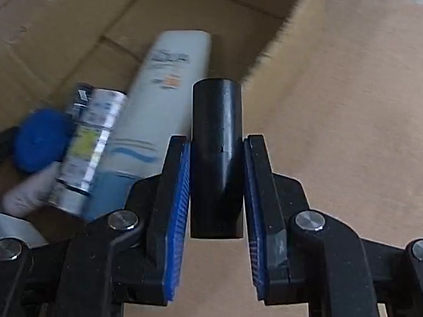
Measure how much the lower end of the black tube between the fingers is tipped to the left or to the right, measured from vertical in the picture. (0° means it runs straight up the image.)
0 degrees
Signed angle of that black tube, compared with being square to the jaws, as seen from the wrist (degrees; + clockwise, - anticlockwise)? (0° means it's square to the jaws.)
-1
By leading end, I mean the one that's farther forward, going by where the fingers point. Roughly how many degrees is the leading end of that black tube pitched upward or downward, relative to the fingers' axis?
up by 55 degrees
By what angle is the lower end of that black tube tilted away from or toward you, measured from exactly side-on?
toward by 4 degrees
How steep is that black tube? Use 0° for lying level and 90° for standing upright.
17 degrees
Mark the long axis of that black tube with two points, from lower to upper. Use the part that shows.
column 218, row 239 and column 217, row 78
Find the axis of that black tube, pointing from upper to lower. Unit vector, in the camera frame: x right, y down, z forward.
(0.00, 1.00, -0.07)
